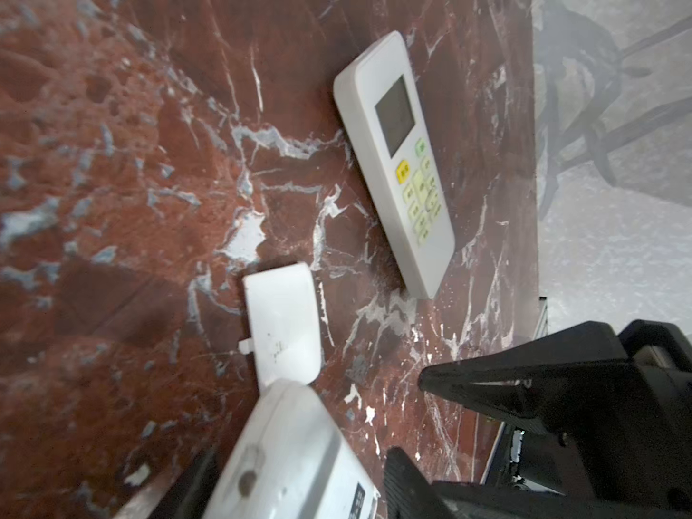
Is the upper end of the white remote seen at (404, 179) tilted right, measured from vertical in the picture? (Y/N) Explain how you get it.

Ends: upper (365, 47); lower (439, 296)
Result: N

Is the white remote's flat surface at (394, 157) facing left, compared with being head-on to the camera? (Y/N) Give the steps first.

Normal (right, down, forward): (0.79, 0.00, -0.61)
Result: N

